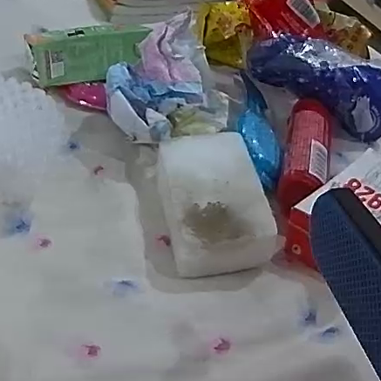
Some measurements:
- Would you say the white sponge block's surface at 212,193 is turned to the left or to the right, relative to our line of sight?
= right
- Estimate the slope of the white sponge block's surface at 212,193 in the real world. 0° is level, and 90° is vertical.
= 5 degrees
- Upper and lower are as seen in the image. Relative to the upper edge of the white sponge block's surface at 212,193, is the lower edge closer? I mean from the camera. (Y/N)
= Y
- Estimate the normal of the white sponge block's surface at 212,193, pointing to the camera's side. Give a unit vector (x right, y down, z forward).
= [0.09, -0.70, -0.71]
